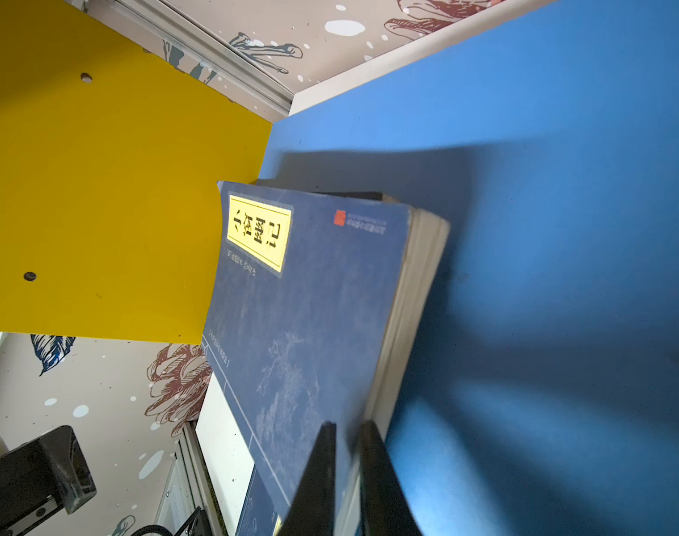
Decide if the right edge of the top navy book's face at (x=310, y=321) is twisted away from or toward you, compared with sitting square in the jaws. toward
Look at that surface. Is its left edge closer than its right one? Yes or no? no
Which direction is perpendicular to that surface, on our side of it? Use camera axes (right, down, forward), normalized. [-0.81, -0.12, -0.58]
